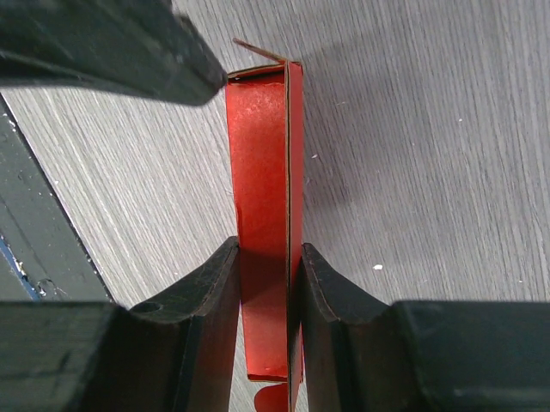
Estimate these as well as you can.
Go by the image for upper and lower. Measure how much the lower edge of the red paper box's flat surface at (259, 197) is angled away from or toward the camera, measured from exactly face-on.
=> 20 deg away.
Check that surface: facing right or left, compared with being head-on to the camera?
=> Left.
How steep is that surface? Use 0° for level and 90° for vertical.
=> 4 deg.
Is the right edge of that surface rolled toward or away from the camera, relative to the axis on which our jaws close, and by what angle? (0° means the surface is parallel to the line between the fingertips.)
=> 11 deg toward.
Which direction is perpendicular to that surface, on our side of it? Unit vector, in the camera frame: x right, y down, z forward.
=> (-0.20, 0.35, -0.92)
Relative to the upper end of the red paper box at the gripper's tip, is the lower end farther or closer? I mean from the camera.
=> Farther.
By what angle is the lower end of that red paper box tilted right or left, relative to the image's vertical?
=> 2 deg right.
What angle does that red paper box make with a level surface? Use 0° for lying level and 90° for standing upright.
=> 0 deg.
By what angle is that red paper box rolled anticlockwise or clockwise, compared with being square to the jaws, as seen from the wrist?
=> 2 deg anticlockwise.
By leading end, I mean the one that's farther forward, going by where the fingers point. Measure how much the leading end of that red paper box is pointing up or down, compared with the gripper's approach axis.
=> 60 deg up.
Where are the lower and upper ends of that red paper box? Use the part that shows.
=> (273, 405) and (262, 40)
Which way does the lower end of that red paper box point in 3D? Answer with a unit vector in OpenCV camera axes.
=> (0.02, 0.94, 0.34)
